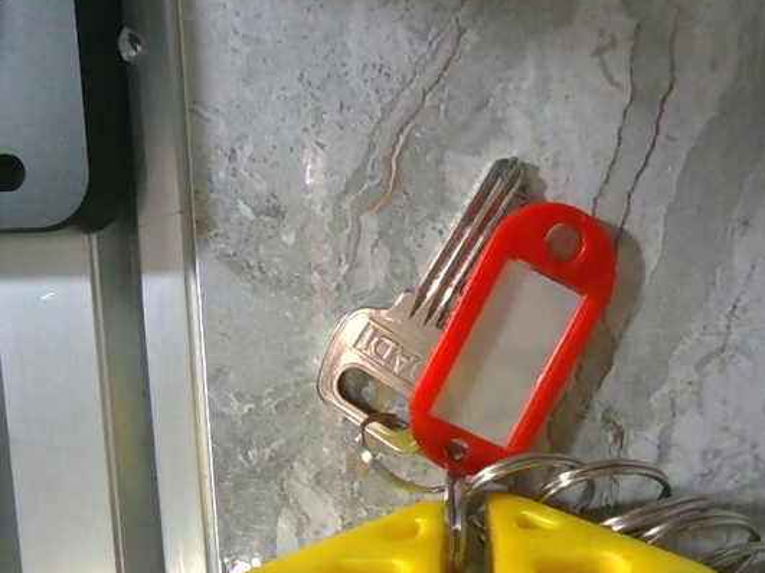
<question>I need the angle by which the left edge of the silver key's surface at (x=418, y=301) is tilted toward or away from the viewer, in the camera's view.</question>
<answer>Away from the viewer by 9 degrees</answer>
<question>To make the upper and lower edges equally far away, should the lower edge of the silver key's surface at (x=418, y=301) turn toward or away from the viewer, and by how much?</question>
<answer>Turn it toward the viewer by 4 degrees</answer>
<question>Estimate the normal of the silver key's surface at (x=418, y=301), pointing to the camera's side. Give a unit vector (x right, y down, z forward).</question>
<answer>x=-0.22, y=0.04, z=-0.97</answer>
